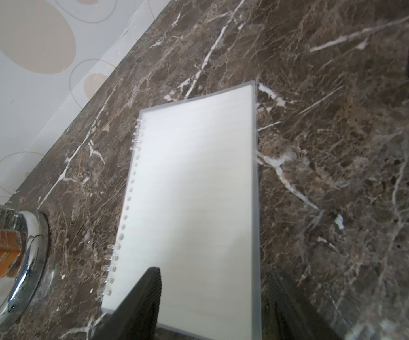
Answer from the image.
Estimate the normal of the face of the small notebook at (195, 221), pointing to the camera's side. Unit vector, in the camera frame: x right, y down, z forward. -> (-0.46, -0.35, -0.82)
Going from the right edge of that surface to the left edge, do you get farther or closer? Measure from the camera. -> Farther
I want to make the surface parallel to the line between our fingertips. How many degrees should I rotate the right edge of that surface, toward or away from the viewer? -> Turn it 24° away from the viewer
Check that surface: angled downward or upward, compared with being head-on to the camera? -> Upward
